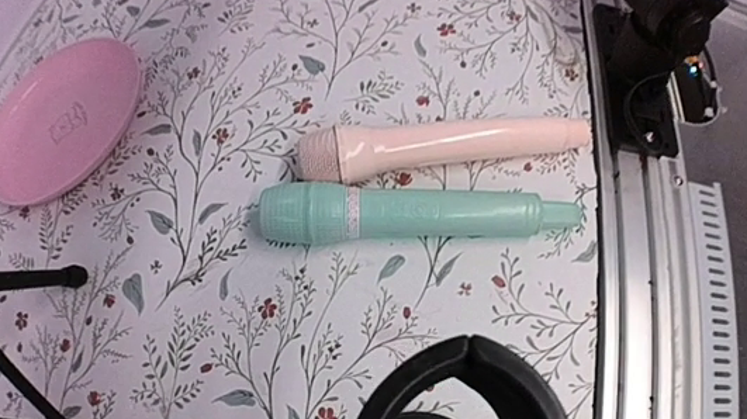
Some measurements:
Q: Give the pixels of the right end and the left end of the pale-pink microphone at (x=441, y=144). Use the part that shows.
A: (x=590, y=133) and (x=293, y=163)
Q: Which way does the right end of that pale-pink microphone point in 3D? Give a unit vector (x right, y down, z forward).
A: (0.98, -0.15, 0.15)
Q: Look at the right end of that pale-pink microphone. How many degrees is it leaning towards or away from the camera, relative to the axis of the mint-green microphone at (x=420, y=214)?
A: 7° away
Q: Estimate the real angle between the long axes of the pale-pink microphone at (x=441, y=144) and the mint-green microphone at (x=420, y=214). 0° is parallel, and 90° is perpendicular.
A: 11°
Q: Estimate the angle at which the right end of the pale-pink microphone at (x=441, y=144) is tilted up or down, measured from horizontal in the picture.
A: 6° up
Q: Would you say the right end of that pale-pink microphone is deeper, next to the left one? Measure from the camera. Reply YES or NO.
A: YES
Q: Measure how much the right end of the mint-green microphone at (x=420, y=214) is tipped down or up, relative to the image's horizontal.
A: 1° down
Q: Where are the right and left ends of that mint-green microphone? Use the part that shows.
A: (x=581, y=219) and (x=259, y=213)
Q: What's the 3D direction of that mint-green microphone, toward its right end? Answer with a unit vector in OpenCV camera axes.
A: (1.00, 0.01, 0.06)
